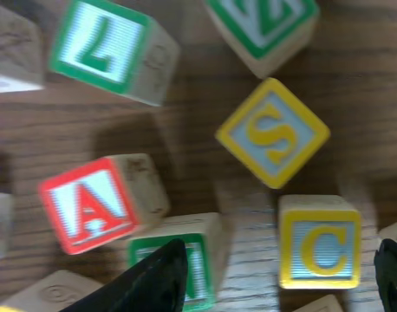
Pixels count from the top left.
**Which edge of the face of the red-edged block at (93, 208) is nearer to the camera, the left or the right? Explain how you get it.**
Normal (right, down, forward): x=-0.26, y=0.04, z=-0.96
Result: The right edge.

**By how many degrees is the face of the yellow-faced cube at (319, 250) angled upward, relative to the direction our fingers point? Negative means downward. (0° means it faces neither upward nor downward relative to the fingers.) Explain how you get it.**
Normal (right, down, forward): x=-0.28, y=0.04, z=-0.96
Fingers: x=0.25, y=-0.44, z=0.86
Result: 24

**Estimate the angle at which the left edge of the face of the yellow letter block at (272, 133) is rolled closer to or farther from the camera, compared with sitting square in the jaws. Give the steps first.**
Normal (right, down, forward): x=-0.27, y=0.03, z=-0.96
Line between the fingertips: x=0.96, y=0.01, z=-0.28
Result: 1° closer to the camera.

